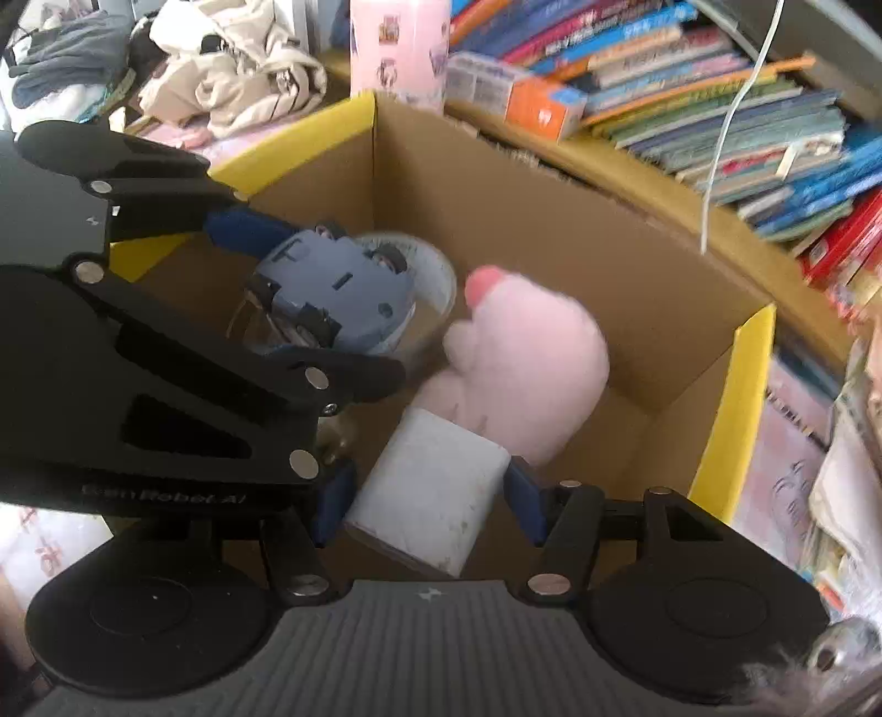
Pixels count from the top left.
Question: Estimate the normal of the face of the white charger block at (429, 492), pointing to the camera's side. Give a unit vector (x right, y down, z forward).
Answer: (0.04, -0.67, -0.74)

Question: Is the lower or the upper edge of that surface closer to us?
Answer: Lower.

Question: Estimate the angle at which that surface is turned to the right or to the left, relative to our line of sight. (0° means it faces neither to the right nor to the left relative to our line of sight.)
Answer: Right by 1 degree.

